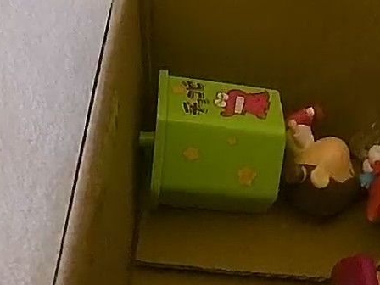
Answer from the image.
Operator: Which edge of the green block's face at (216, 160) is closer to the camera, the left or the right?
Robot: the left edge
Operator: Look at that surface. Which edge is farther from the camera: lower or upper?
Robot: the lower edge
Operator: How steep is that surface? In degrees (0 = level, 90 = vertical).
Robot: 58°
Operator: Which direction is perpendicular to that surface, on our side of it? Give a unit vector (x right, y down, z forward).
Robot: (0.10, 0.29, -0.95)
